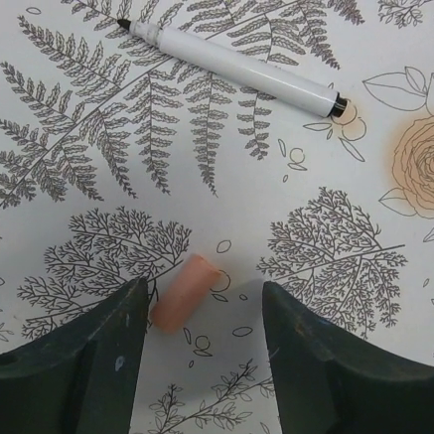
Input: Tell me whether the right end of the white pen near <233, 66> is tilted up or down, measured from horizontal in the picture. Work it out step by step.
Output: Ends: right <344, 110>; left <117, 20>
Result: Down
